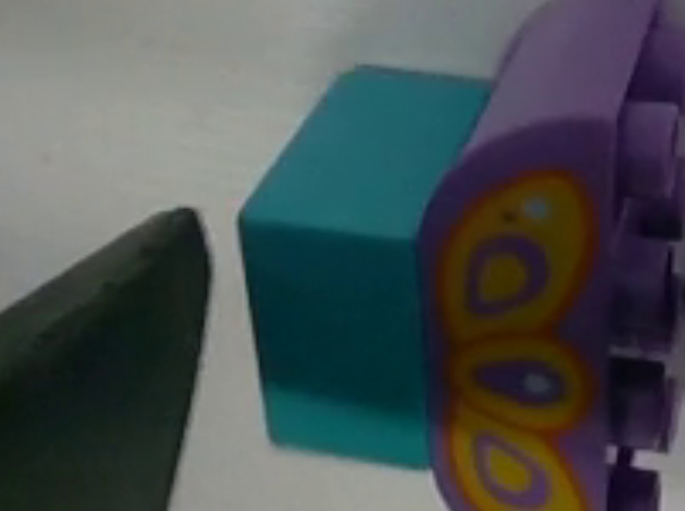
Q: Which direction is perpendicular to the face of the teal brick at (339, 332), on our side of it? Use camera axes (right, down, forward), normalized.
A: [-0.47, 0.52, -0.71]
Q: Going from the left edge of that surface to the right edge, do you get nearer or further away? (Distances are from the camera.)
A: nearer
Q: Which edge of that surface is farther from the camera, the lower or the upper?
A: lower
